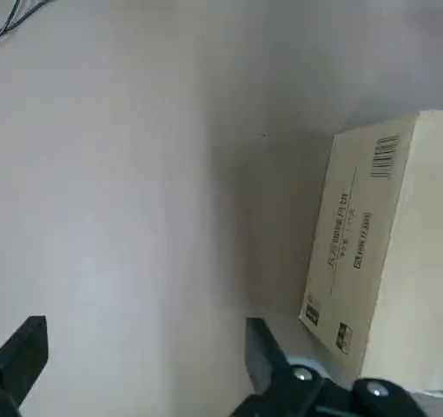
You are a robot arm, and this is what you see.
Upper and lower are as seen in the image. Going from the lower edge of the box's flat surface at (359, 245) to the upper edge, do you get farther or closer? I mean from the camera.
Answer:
Farther.
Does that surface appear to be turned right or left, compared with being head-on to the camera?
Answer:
Left.
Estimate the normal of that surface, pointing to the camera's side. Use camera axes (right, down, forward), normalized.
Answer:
[-0.97, -0.17, -0.15]
